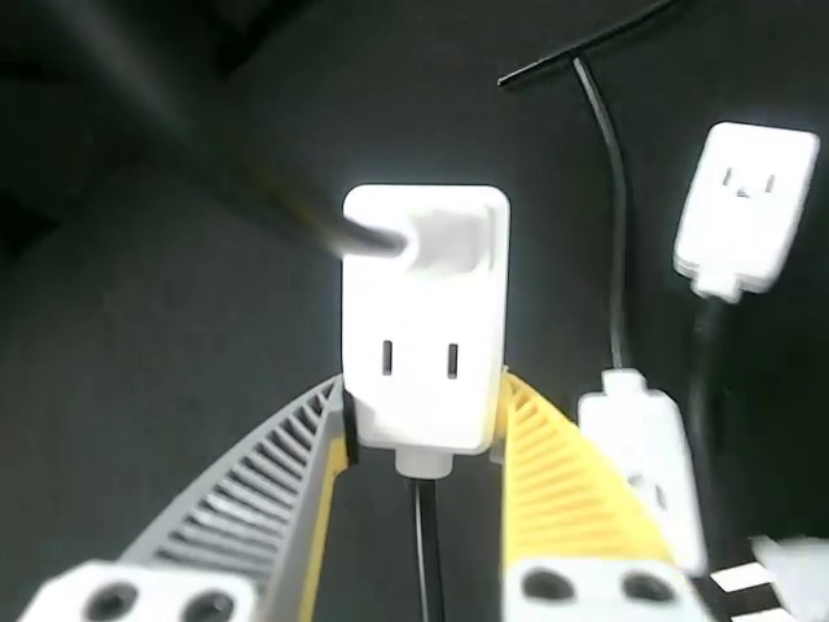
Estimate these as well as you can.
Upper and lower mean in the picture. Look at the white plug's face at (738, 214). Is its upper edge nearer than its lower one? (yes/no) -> no
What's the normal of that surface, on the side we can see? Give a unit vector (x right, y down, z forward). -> [-0.45, -0.26, -0.85]
